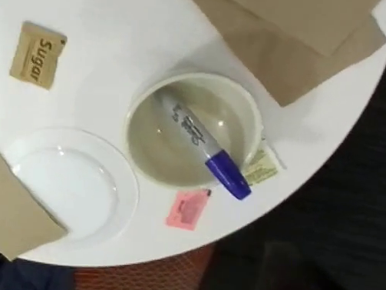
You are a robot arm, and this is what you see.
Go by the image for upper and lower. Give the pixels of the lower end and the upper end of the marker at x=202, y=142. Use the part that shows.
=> x=247, y=196 and x=158, y=90
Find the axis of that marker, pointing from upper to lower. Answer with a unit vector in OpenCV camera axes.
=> x=0.62, y=0.78, z=-0.04
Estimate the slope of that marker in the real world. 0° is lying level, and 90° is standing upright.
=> 29°
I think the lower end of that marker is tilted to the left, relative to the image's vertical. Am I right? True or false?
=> false
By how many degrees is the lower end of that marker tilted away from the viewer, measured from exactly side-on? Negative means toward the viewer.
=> -2
